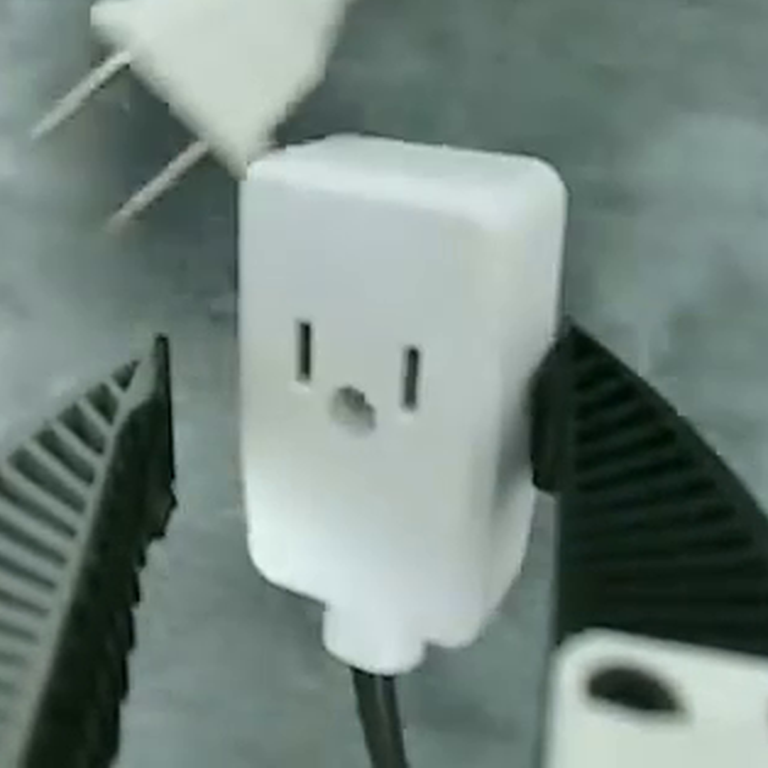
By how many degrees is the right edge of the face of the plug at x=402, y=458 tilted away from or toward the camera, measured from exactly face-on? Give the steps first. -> Normal (right, down, forward): (-0.29, 0.39, -0.87)
Result: Toward by 18°
